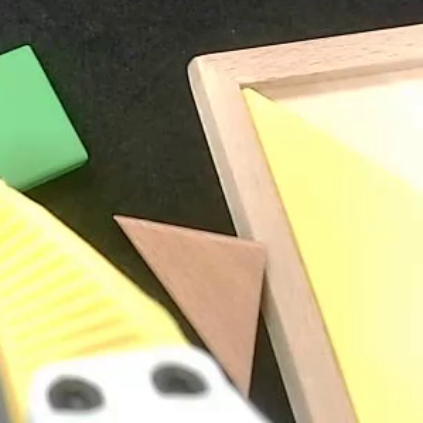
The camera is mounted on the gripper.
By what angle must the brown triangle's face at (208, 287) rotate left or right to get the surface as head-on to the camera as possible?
Turn it 16 deg left.
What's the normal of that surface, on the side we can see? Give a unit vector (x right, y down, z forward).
[0.29, -0.17, -0.94]
